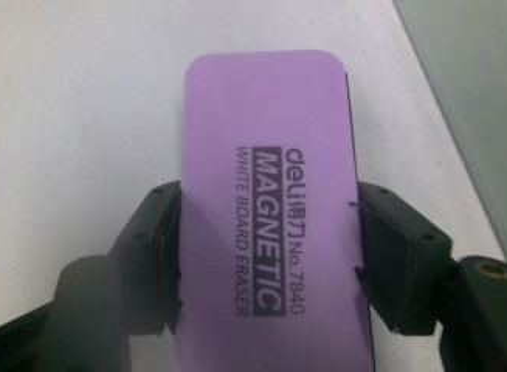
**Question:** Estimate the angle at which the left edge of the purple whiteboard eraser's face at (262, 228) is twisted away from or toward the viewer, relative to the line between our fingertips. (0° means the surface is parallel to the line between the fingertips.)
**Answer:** 4° away

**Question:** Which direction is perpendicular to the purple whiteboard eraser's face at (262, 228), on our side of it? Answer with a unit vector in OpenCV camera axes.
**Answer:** x=-0.02, y=-0.24, z=-0.97

